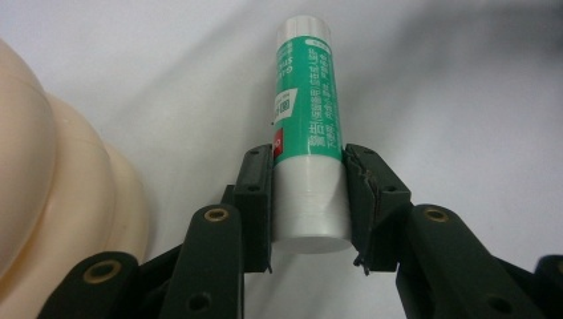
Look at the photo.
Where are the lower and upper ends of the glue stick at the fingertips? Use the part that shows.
(x=311, y=253) and (x=305, y=16)
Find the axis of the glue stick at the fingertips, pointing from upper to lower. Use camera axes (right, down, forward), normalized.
x=-0.02, y=0.90, z=-0.44
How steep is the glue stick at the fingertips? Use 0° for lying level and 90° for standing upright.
1 deg.
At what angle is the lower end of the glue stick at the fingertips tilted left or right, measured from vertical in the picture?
Right by 2 deg.
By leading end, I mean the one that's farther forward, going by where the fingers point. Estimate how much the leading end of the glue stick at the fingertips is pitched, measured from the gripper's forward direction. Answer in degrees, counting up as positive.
46
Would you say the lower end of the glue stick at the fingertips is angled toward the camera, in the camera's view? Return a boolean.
True
